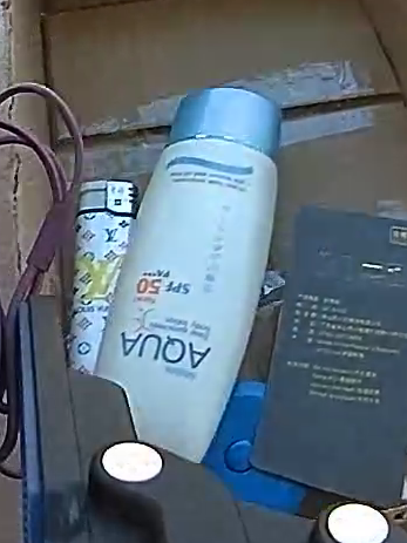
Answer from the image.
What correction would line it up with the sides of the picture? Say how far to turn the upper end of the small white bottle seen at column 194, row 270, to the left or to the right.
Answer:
turn it 13° to the left
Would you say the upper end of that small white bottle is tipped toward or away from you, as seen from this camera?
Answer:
away from me
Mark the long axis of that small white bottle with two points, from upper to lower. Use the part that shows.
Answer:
column 231, row 86 and column 148, row 450
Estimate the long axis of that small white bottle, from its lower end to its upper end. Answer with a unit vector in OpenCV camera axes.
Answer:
[0.18, -0.85, 0.49]
